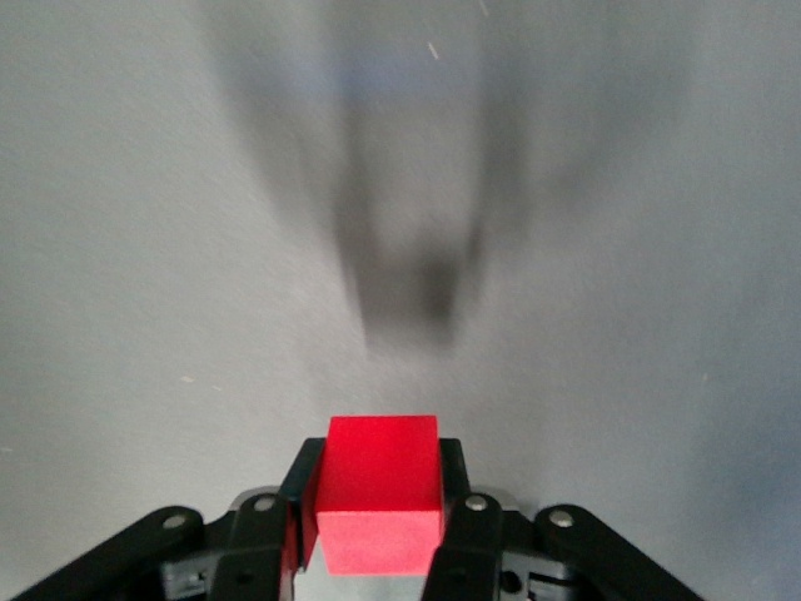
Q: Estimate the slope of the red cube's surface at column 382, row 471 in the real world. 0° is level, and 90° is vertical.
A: 87 deg
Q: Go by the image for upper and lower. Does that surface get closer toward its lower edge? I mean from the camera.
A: yes
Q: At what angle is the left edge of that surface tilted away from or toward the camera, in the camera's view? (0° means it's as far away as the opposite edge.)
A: away from the camera by 4 deg
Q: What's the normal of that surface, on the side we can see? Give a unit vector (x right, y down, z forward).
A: (-0.03, -0.82, -0.57)
